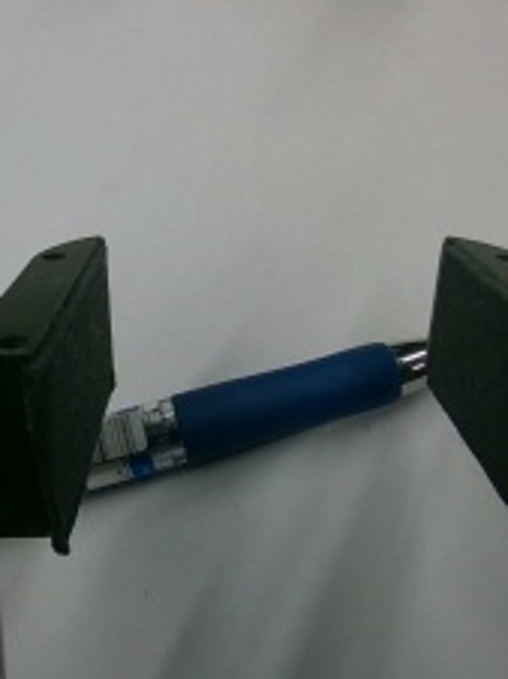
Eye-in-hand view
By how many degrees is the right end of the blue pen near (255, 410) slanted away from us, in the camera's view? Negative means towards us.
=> 6
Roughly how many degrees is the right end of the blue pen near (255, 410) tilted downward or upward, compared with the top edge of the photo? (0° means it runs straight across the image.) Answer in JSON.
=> {"direction": "up", "degrees": 16}
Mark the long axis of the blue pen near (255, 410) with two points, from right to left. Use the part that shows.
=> (430, 359) and (81, 461)
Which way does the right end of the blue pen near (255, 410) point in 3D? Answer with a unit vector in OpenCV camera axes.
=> [0.95, -0.27, 0.13]
